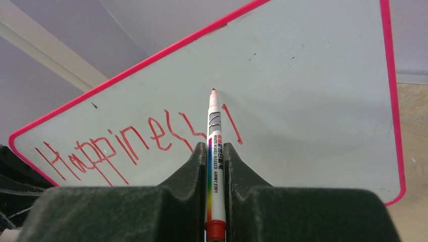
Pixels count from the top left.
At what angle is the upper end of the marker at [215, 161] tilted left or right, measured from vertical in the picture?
1 degree left
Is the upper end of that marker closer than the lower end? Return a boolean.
false
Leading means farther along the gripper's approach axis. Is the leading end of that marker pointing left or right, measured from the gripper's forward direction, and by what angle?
1 degree left
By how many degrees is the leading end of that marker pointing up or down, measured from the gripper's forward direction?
13 degrees down
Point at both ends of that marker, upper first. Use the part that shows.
[213, 88] and [216, 241]
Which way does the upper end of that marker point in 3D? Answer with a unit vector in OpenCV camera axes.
(-0.01, -0.55, 0.84)
